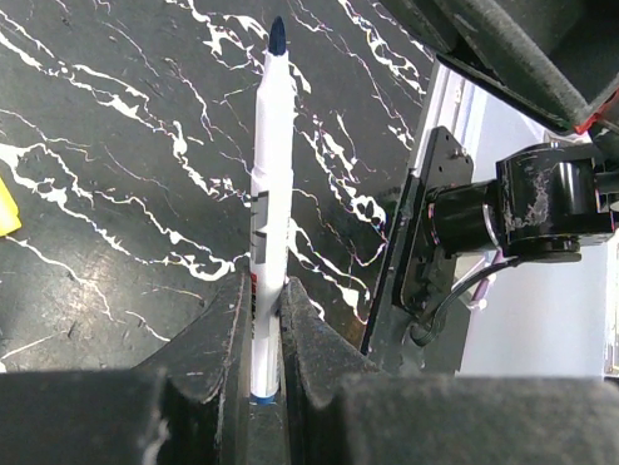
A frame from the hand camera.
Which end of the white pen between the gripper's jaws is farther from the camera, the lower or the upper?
the lower end
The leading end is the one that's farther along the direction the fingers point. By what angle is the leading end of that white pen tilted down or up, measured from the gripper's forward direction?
up by 71 deg
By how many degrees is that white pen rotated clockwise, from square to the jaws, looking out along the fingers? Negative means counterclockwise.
2
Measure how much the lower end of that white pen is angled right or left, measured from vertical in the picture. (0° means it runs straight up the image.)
left by 3 deg
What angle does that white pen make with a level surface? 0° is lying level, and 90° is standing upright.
32 deg
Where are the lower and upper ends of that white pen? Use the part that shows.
263,403 and 280,17
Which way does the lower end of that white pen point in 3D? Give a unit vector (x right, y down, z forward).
(-0.08, 0.85, 0.52)
